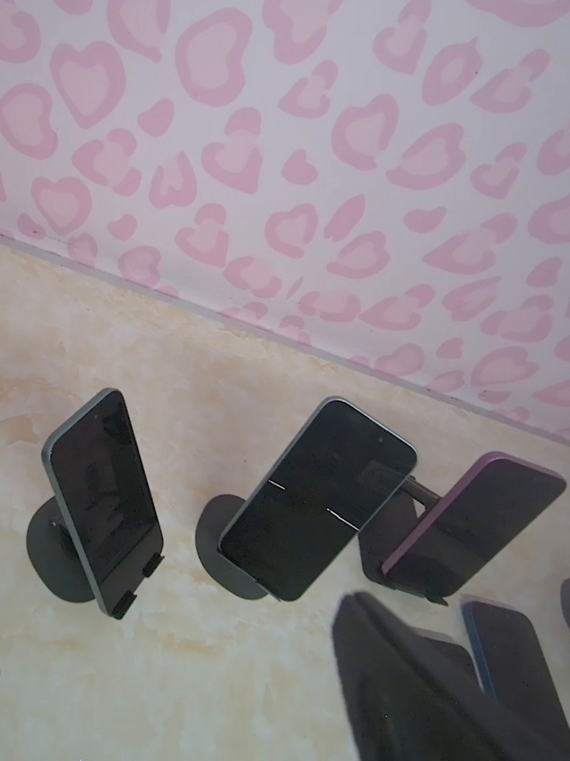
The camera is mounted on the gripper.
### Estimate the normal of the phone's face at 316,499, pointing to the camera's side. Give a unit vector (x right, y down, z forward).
x=0.05, y=0.22, z=-0.97

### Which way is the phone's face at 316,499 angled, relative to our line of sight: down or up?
Down.

